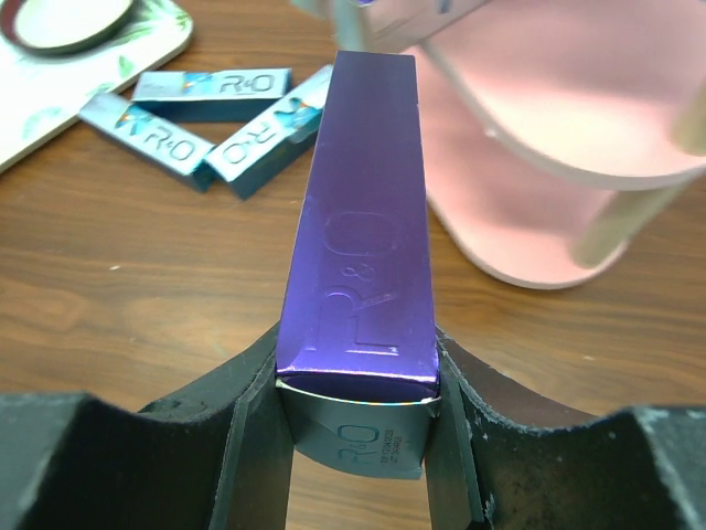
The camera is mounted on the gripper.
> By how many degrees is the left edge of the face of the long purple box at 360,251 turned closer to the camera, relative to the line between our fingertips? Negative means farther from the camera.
1
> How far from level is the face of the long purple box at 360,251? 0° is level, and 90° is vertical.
17 degrees.
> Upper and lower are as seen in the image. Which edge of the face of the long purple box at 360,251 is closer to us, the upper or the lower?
Lower.
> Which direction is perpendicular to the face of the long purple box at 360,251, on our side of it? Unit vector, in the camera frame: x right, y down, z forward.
(0.00, -0.65, -0.76)
